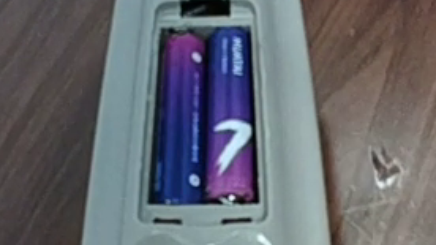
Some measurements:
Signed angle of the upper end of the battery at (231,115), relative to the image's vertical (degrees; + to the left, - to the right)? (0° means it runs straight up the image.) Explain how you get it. Ends: upper (231,27); lower (230,203)
Result: 0
